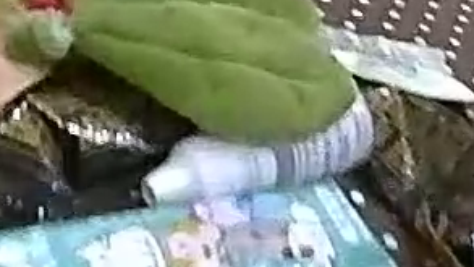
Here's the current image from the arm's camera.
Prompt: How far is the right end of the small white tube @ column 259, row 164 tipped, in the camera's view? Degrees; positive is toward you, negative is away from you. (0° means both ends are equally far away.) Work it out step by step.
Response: Ends: right column 377, row 148; left column 141, row 182
Axis, left to right (right, down, forward): (0.91, -0.13, 0.39)
Result: -25

